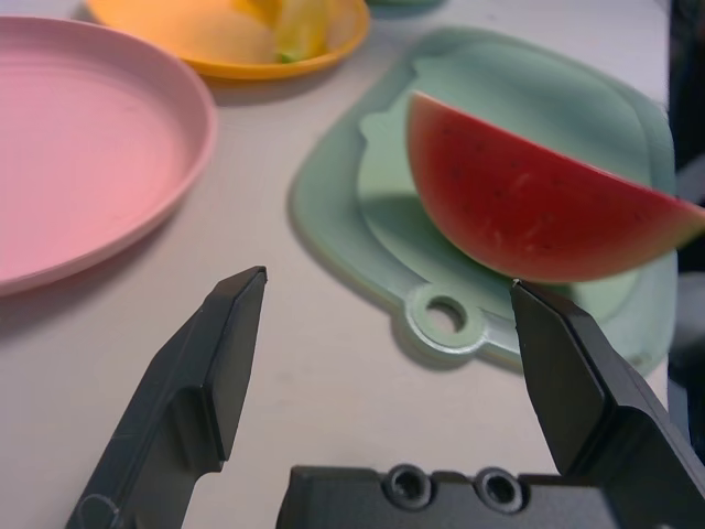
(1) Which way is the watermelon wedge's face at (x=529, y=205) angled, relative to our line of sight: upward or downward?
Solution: down
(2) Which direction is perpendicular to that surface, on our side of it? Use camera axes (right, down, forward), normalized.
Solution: [-0.42, 0.37, -0.83]
